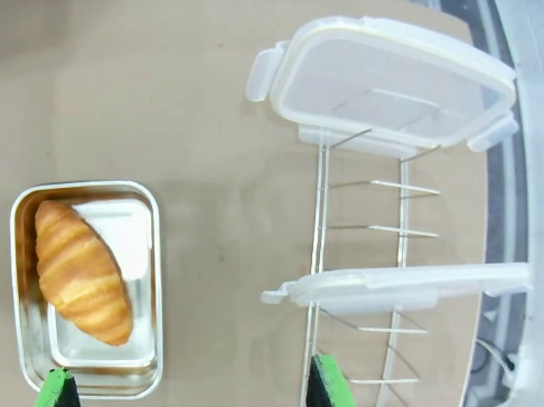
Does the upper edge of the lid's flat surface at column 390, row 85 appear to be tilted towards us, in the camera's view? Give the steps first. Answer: Normal (right, down, forward): x=-0.04, y=0.97, z=-0.23
Result: yes
